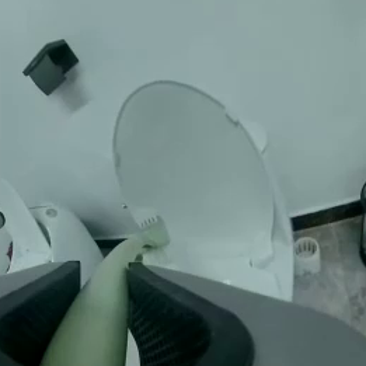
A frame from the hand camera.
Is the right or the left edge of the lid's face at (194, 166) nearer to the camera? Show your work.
Normal (right, down, forward): (-0.26, 0.46, -0.85)
Result: right

